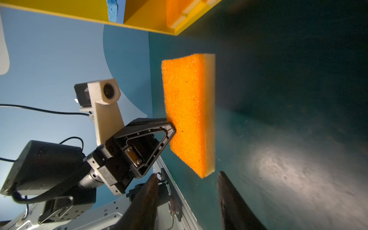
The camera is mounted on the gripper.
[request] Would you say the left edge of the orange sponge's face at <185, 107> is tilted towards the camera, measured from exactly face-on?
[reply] No.
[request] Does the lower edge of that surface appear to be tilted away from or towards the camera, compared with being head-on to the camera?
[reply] Away.
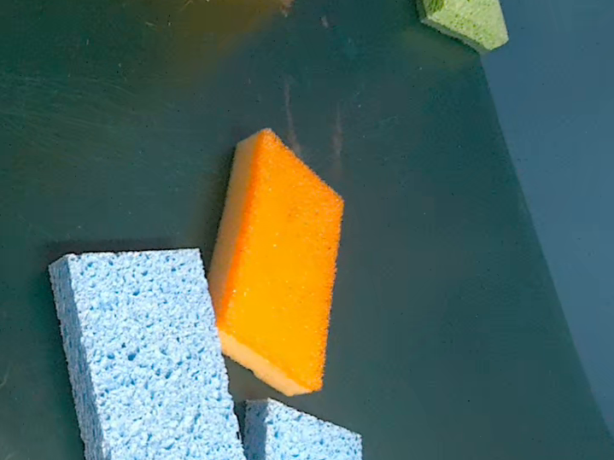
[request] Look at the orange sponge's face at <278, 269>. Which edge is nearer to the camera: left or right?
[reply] Left.
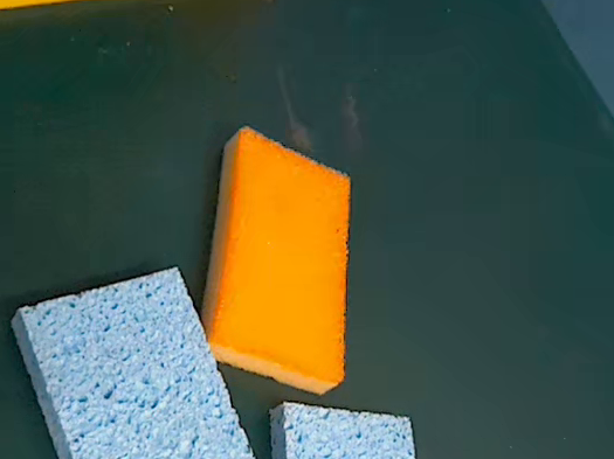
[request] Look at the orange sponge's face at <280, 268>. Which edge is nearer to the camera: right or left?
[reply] Left.
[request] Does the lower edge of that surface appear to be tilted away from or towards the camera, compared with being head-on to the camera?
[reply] Towards.
